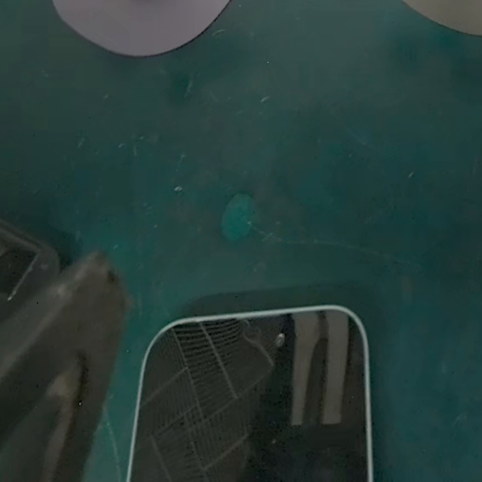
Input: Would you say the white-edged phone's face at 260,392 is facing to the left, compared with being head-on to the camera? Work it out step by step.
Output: Normal (right, down, forward): (-0.20, -0.17, -0.97)
Result: yes
